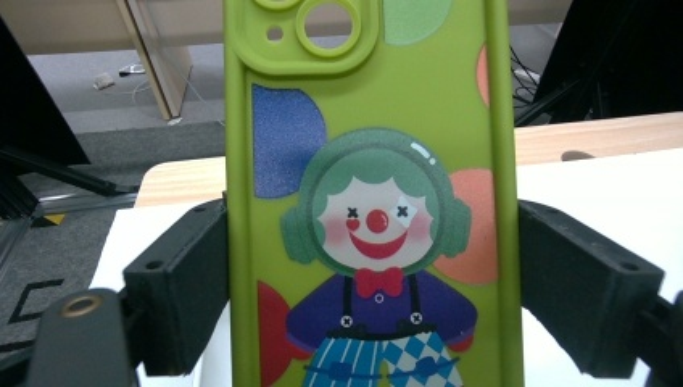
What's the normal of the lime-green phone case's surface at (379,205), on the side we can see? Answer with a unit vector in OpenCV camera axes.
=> x=0.01, y=-0.01, z=-1.00
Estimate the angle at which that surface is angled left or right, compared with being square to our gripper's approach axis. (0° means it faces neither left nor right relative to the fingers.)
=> 1° right.
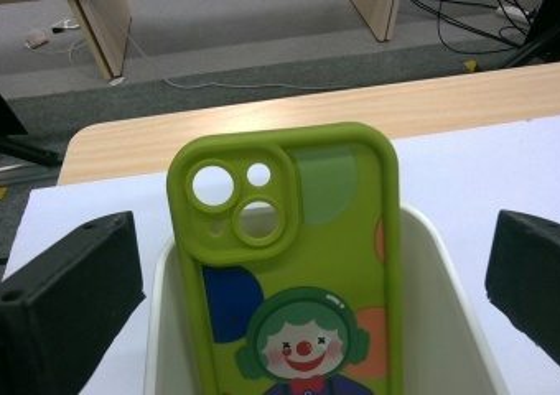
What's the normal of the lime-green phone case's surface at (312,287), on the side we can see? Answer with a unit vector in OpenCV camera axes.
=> x=0.07, y=0.22, z=-0.97
